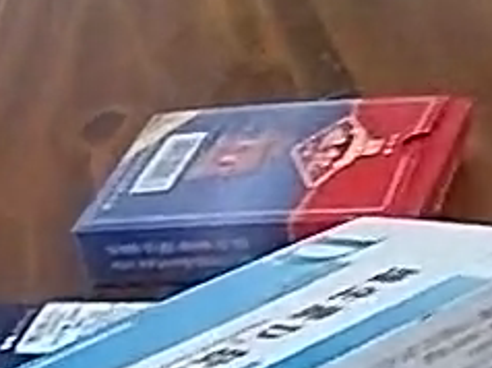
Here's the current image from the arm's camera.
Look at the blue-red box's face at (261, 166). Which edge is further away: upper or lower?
upper
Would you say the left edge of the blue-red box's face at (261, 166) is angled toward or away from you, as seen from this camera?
away
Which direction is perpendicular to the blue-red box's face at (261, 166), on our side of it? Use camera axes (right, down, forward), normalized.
[-0.26, -0.83, -0.49]
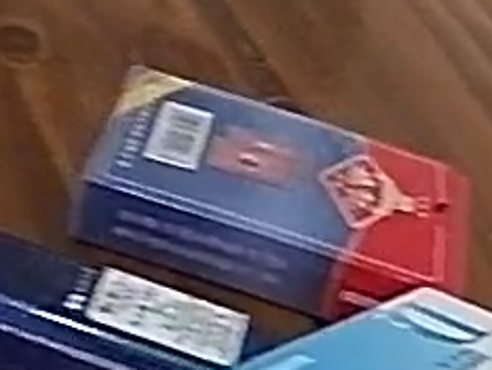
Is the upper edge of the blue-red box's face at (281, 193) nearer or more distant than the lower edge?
more distant
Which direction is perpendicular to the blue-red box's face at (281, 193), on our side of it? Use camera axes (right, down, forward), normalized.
[0.25, -0.80, -0.55]
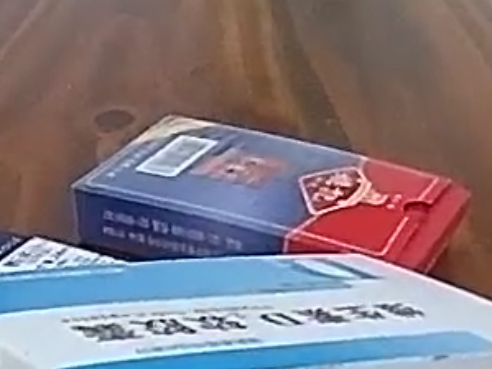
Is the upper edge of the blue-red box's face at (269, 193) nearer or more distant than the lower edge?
more distant
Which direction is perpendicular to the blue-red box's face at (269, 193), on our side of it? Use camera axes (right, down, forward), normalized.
[0.03, -0.87, -0.50]
